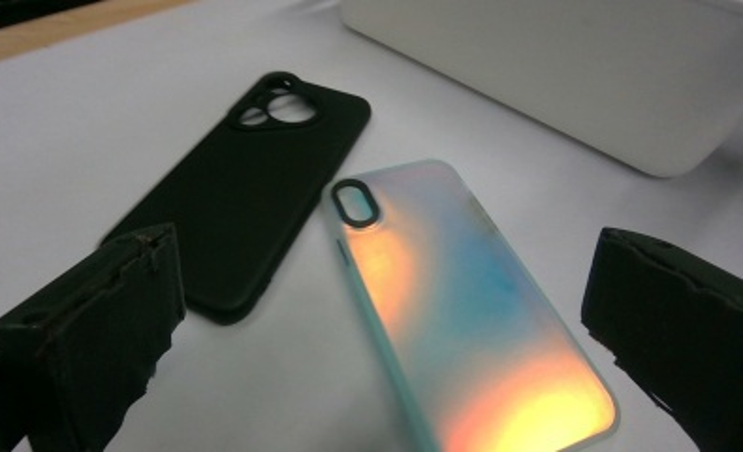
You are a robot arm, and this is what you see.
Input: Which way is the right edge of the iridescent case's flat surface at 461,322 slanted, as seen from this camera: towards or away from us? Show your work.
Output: Normal (right, down, forward): (0.10, -0.62, -0.78)
Result: Away
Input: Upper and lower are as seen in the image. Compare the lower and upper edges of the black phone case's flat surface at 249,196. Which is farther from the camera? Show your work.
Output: Normal (right, down, forward): (0.11, -0.62, -0.78)
Result: Upper
